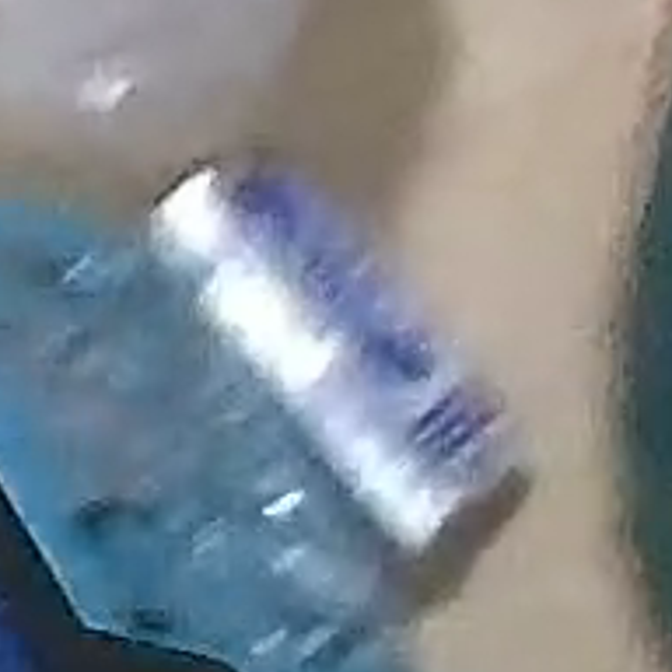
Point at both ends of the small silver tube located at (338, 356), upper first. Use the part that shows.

(193, 171) and (479, 542)

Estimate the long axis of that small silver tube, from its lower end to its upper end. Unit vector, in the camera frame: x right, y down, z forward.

x=-0.63, y=-0.77, z=0.01

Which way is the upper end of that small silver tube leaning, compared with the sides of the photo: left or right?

left

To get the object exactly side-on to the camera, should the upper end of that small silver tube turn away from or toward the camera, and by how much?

0 degrees

